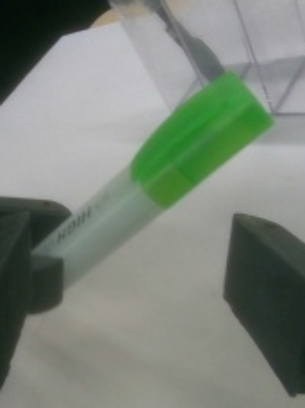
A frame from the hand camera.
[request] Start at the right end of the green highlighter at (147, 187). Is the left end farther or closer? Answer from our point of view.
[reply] Farther.
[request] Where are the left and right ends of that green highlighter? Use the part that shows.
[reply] (49, 270) and (254, 95)
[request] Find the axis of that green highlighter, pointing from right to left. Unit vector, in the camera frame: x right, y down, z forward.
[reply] [-0.73, 0.61, 0.32]
